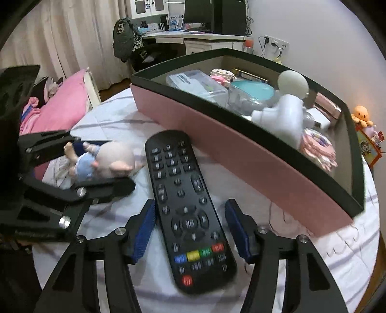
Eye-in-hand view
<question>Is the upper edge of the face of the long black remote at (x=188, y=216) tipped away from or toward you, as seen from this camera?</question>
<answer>away</answer>
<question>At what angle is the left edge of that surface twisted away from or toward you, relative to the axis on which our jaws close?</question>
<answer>away by 2 degrees</answer>
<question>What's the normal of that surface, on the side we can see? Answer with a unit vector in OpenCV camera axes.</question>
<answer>[-0.01, -0.59, -0.81]</answer>
